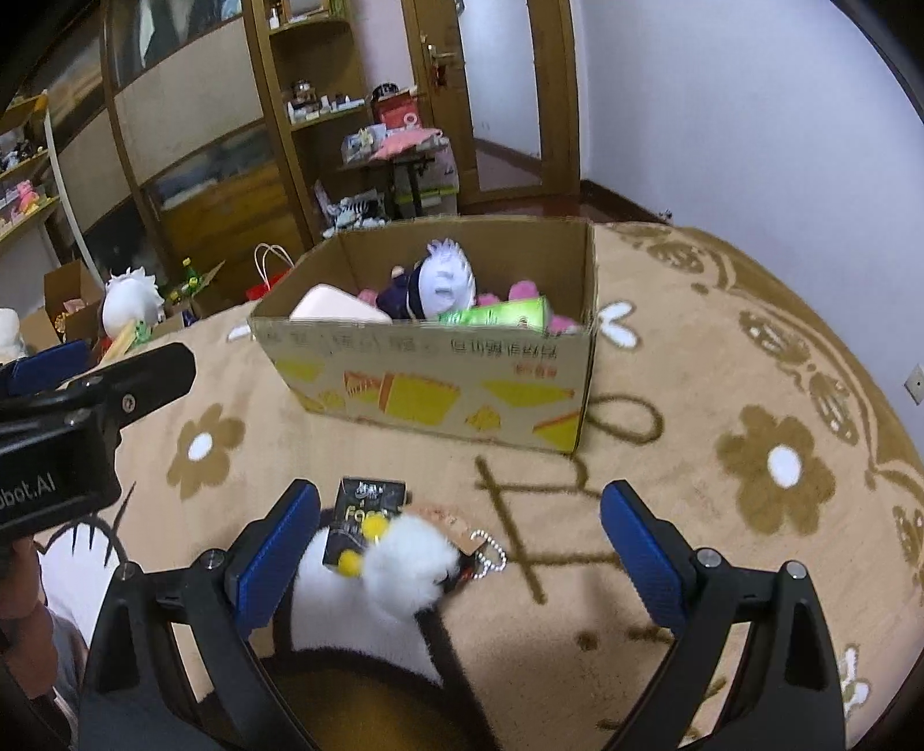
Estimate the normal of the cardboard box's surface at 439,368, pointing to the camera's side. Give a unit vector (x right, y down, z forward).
(-0.26, 0.74, -0.62)
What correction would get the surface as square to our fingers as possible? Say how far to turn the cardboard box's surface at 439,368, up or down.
turn it up by 37 degrees
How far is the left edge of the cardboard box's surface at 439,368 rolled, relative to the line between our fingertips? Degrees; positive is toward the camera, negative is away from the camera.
-15
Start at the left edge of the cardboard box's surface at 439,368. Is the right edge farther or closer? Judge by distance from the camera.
closer
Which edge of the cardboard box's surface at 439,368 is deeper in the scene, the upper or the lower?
lower
